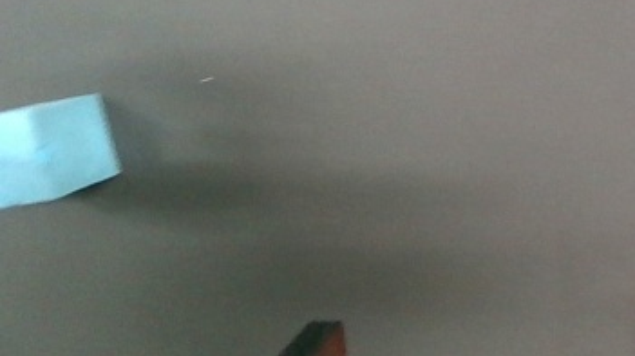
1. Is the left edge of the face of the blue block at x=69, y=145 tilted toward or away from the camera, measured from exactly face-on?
Toward.
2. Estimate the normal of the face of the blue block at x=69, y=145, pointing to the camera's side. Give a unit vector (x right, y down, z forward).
[0.87, -0.12, -0.48]
